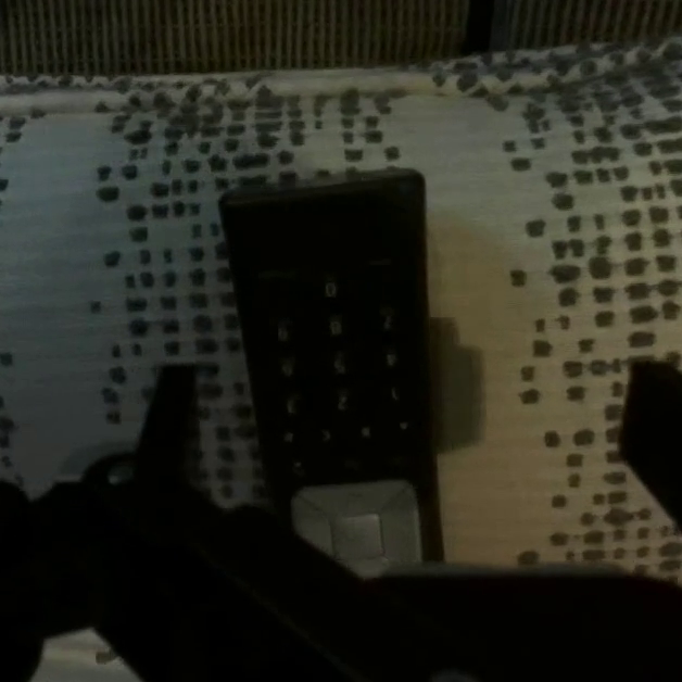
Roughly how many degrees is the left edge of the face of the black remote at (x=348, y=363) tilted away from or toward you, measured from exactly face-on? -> 2° away
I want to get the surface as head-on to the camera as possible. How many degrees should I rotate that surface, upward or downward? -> Turn it 22° up
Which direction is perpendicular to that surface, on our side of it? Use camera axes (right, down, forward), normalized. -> [-0.03, 0.35, -0.93]
